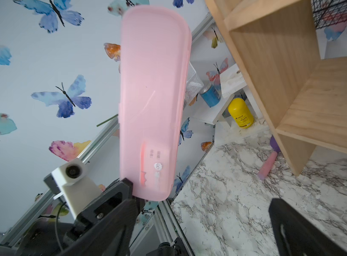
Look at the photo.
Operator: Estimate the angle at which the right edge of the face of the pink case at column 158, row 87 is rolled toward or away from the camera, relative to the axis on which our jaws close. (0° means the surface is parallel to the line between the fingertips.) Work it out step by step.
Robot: Normal (right, down, forward): [-0.25, 0.29, -0.92]
Line between the fingertips: [0.98, 0.01, -0.18]
Result: 4° toward the camera
